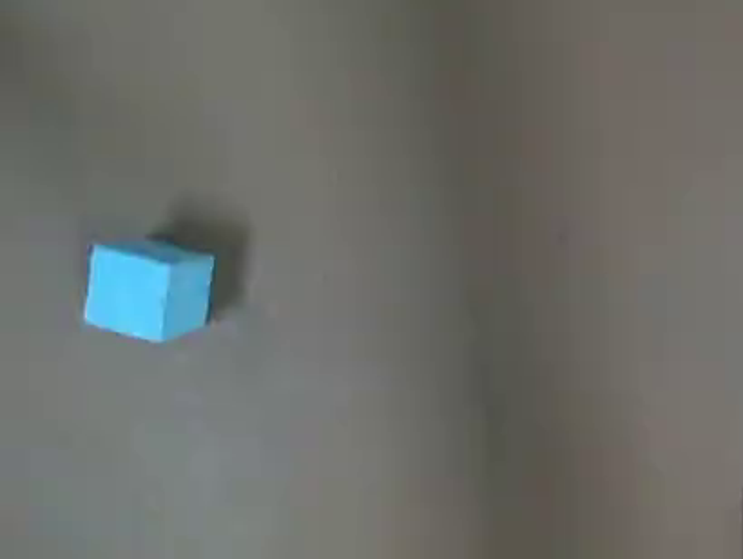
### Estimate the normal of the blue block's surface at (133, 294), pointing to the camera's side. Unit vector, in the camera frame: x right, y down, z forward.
x=-0.32, y=0.10, z=-0.94

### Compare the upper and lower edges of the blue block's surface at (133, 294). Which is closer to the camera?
the upper edge

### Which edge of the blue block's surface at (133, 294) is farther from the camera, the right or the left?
the left edge

